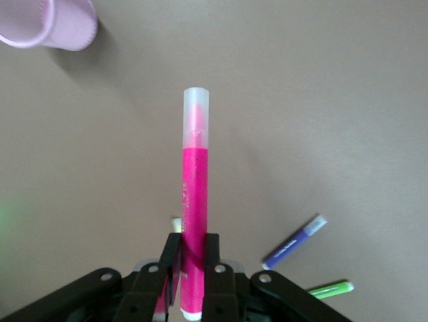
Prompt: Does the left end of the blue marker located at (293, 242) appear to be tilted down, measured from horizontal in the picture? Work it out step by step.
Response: Ends: left (262, 267); right (324, 218)
Result: yep

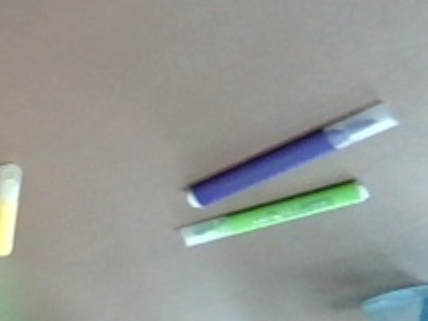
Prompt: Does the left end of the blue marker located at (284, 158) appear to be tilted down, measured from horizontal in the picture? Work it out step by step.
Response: Ends: left (188, 199); right (392, 113)
Result: yep

